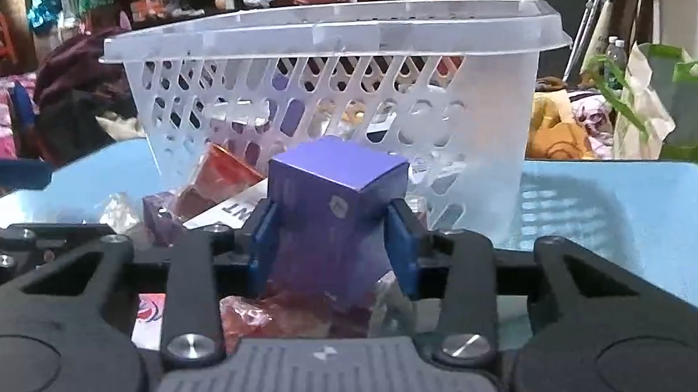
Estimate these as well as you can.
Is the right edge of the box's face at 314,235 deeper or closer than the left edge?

Closer

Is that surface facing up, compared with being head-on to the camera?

No

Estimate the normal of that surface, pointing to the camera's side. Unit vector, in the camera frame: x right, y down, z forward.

x=-0.47, y=0.26, z=-0.84

